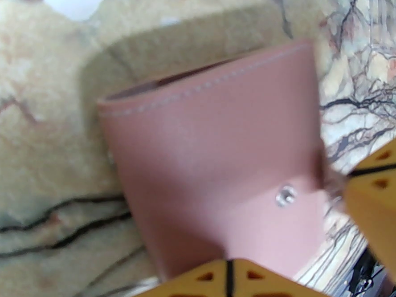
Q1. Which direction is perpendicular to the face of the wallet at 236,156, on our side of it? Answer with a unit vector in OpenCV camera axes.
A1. x=0.58, y=0.26, z=-0.77

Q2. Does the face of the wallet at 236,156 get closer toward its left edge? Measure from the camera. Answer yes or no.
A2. yes

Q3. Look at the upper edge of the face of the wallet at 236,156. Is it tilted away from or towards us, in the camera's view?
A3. towards us

